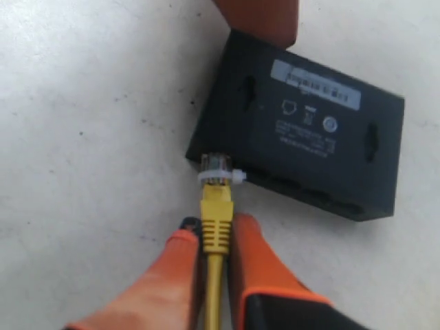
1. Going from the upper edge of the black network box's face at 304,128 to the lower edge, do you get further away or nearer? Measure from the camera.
Nearer
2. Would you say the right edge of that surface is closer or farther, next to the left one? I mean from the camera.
Farther
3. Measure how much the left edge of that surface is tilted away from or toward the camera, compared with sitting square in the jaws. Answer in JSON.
{"direction": "toward", "degrees": 10}
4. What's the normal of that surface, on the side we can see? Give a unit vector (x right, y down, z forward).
[0.19, -0.24, -0.95]
